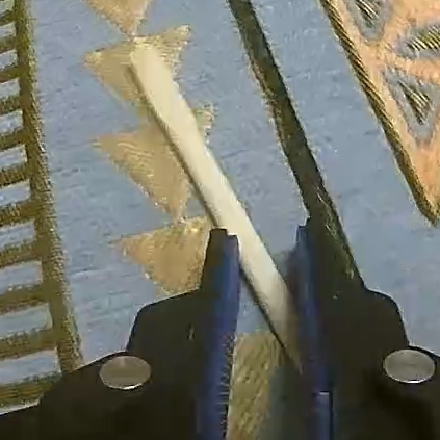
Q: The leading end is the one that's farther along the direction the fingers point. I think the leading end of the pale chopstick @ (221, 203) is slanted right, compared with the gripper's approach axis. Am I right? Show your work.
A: Ends: upper (135, 45); lower (312, 358)
Axis, lower to upper (right, down, forward): (-0.44, -0.80, 0.42)
Fingers: (0.06, -0.45, 0.89)
Result: no
